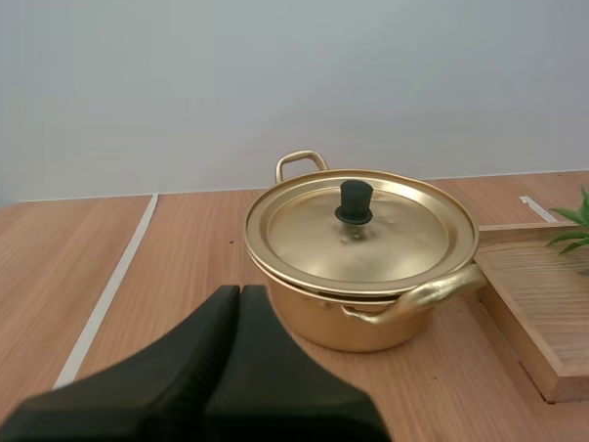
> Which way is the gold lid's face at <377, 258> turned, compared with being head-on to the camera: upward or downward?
upward
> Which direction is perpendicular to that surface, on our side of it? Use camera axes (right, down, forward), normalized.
x=-0.06, y=-0.86, z=-0.51
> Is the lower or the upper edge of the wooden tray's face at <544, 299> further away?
the upper edge
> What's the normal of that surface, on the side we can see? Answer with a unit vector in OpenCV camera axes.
x=-0.03, y=-0.84, z=-0.54
